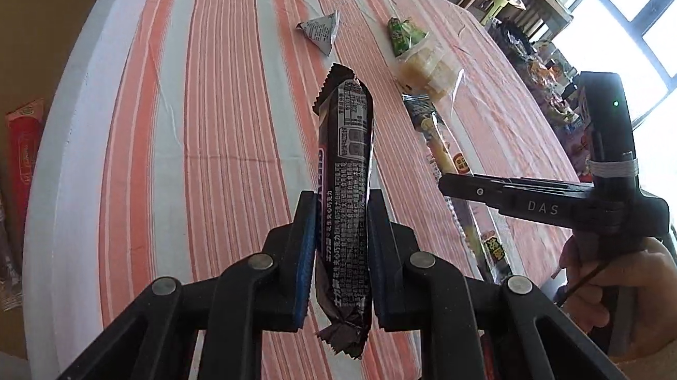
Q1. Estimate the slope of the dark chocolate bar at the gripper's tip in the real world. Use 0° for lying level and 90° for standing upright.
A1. 12 degrees

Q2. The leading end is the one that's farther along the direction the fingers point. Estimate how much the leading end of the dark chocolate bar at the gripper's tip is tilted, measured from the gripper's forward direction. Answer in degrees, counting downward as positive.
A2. -47

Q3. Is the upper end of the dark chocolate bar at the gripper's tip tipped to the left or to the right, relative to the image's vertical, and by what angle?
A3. Right by 2 degrees

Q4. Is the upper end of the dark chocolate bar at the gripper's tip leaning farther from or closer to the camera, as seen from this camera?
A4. Farther

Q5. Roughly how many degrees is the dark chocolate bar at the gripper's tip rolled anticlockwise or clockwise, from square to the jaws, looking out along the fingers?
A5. Clockwise by 3 degrees

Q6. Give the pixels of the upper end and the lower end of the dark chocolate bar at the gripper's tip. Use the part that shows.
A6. (349, 64) and (339, 357)

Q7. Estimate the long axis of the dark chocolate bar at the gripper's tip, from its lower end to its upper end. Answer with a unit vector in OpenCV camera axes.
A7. x=0.04, y=-0.97, z=0.26

